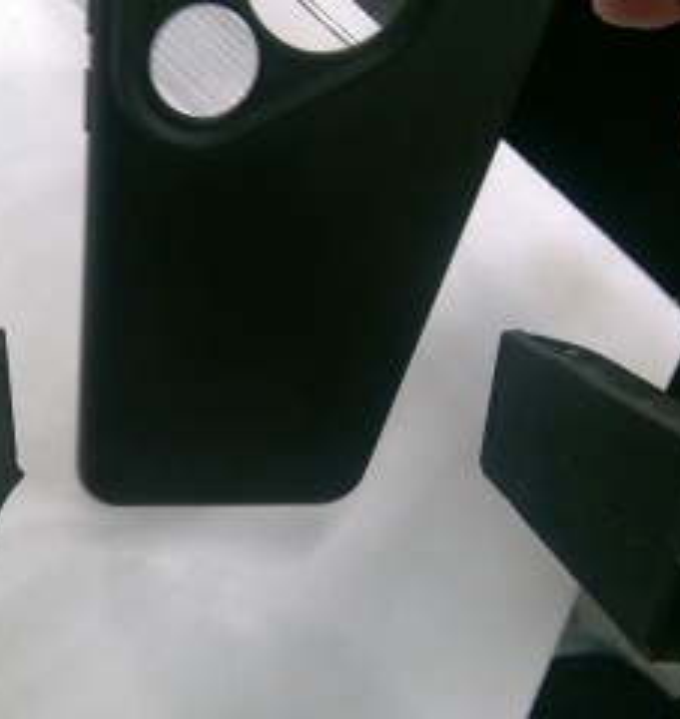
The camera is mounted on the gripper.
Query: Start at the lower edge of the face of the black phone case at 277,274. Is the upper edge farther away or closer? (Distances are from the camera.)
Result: Closer
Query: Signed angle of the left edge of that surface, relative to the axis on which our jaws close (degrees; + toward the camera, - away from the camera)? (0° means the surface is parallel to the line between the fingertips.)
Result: 7
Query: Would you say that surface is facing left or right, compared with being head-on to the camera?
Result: Right
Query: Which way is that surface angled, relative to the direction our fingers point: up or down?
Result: Down
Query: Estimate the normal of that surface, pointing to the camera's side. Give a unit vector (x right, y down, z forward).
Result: (0.30, 0.61, -0.74)
